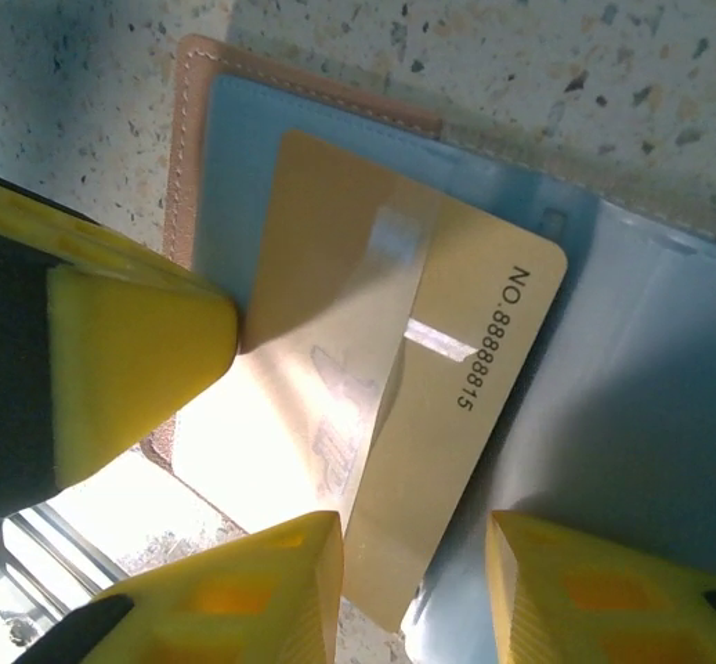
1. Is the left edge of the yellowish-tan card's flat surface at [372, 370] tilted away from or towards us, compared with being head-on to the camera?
Away from us
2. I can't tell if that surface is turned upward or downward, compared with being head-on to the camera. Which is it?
Downward
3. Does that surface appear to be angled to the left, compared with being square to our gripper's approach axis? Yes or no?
Yes
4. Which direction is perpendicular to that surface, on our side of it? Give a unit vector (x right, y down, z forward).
[-0.59, 0.20, -0.78]
